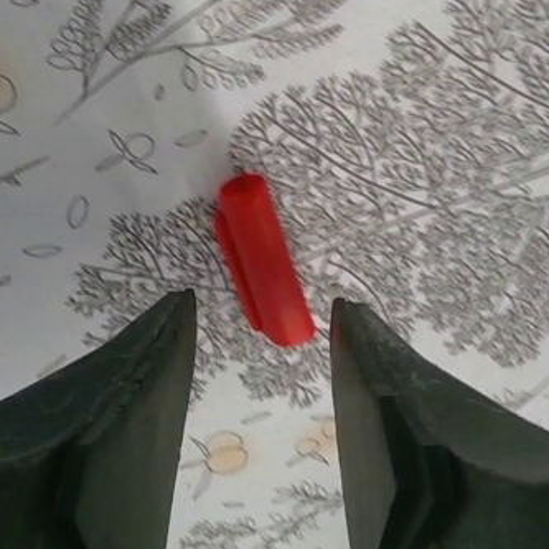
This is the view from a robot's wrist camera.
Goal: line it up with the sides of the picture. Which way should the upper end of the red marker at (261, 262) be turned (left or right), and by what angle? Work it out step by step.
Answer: Ends: upper (233, 178); lower (289, 347)
Result: turn it right by 18 degrees
